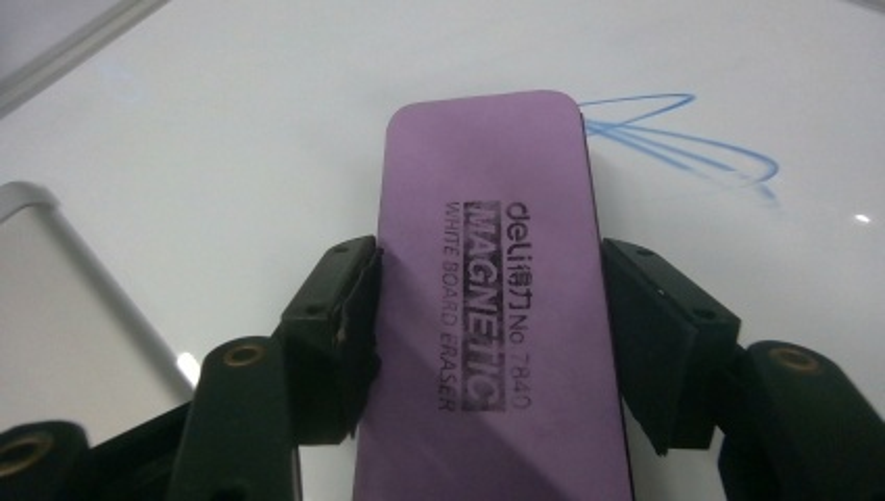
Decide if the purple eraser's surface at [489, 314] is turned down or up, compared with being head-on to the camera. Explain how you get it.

Normal (right, down, forward): x=-0.16, y=-0.36, z=-0.92
Result: Up

